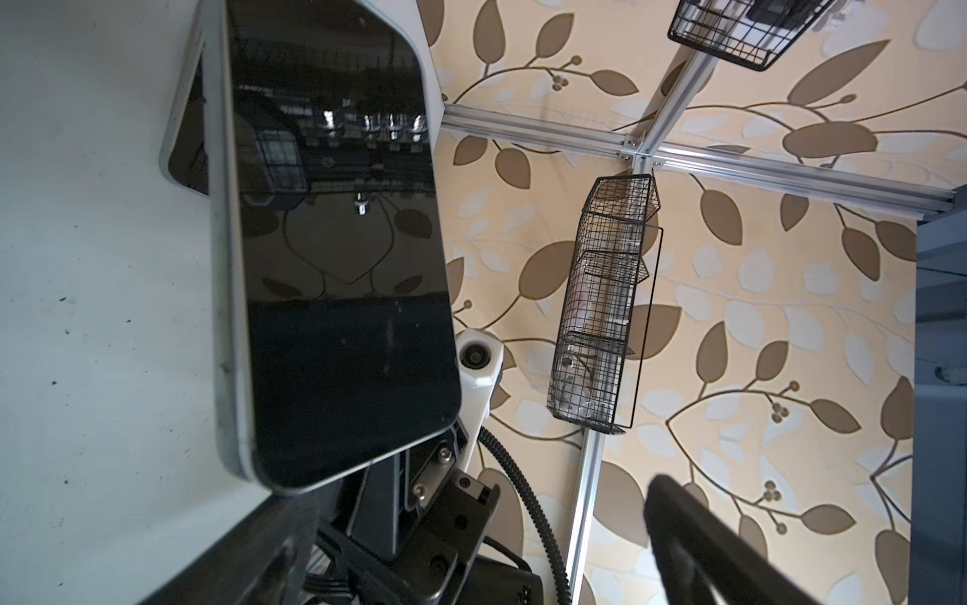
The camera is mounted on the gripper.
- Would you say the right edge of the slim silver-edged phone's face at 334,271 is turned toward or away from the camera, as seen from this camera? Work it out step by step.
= Normal (right, down, forward): x=0.76, y=-0.10, z=-0.64
Result: away
